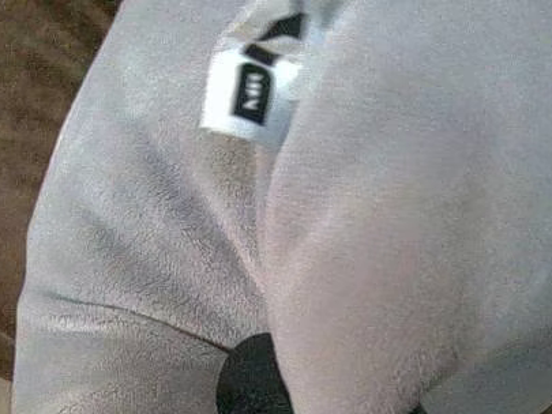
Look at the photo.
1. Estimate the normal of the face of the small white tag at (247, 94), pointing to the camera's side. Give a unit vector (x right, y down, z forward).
(-0.62, 0.21, -0.75)
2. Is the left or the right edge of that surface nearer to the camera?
Right
